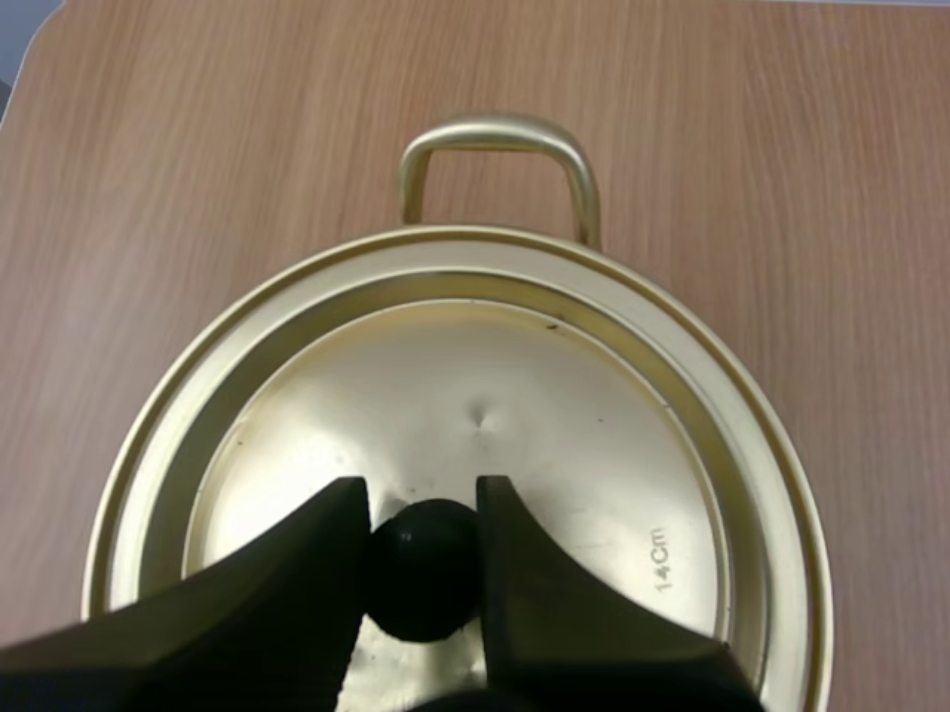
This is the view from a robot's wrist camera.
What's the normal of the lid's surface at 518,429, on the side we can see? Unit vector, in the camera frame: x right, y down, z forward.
(-0.11, -0.15, -0.98)
